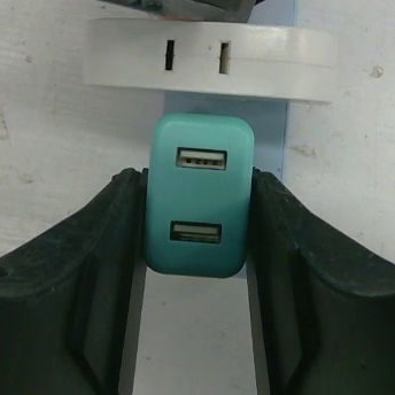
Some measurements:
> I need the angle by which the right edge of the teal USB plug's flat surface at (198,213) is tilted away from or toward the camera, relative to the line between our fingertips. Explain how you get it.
Normal (right, down, forward): x=-0.01, y=0.18, z=-0.98
Line between the fingertips: x=1.00, y=0.00, z=-0.01
Result: 0°
